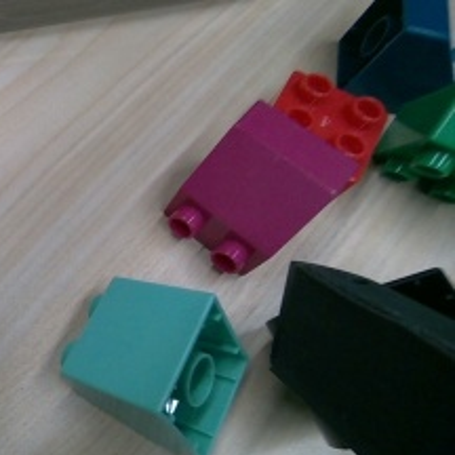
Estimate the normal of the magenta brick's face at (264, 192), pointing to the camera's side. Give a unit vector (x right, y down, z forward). [-0.07, 0.15, -0.99]
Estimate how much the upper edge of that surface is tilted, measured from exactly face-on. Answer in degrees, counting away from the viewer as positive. -5
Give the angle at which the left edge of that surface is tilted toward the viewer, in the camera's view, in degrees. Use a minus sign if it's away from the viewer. 0
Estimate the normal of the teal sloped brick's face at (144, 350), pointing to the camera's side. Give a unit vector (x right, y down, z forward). [-0.25, -0.65, -0.71]
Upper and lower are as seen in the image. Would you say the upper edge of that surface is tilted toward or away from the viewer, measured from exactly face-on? away
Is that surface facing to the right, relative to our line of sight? nope
